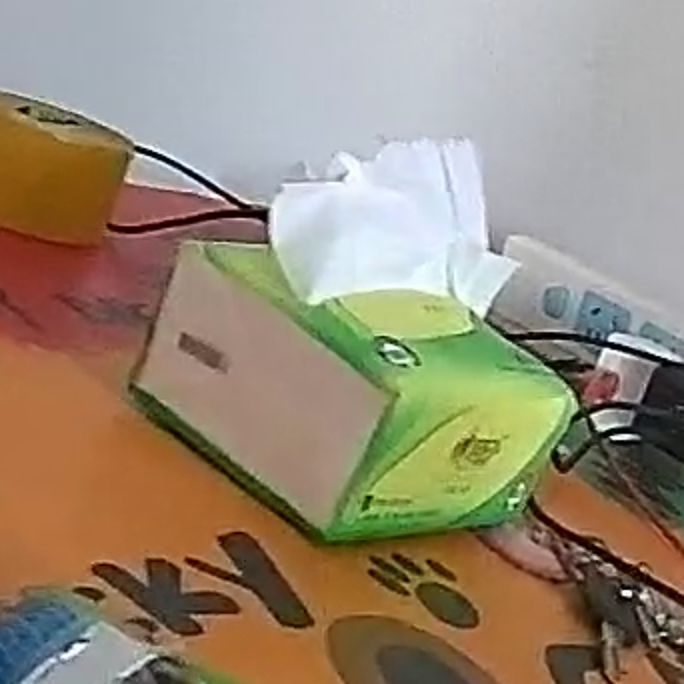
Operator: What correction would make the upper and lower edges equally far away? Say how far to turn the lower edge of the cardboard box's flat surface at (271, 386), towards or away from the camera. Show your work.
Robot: Normal (right, down, forward): [-0.55, -0.03, -0.83]
Result: 0 deg.
